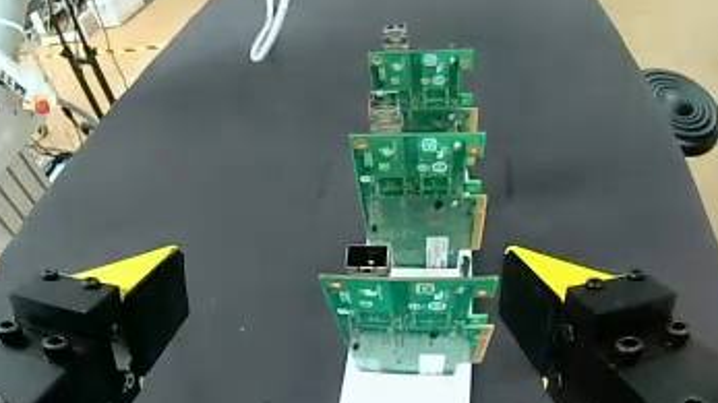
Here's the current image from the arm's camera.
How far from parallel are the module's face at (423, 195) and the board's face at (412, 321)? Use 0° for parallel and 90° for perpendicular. 2°
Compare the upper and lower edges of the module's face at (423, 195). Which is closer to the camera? upper
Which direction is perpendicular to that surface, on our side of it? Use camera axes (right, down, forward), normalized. (-0.18, 0.77, -0.62)
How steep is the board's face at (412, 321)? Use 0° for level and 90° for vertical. 90°
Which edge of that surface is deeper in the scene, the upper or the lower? lower
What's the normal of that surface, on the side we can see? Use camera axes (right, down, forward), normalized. (-0.14, 0.77, -0.62)
